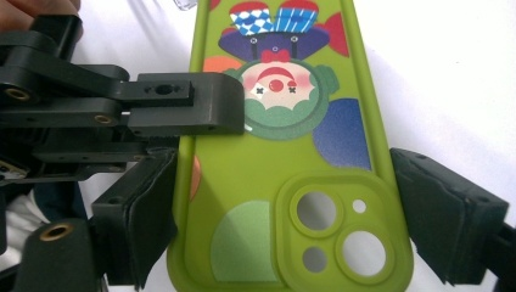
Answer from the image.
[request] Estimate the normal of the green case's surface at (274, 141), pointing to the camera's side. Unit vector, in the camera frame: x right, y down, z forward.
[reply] (-0.02, -0.36, -0.93)
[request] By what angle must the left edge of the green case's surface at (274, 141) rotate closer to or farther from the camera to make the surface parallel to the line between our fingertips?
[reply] turn it 2 degrees closer to the camera
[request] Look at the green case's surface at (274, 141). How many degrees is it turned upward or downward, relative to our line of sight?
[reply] 22 degrees upward
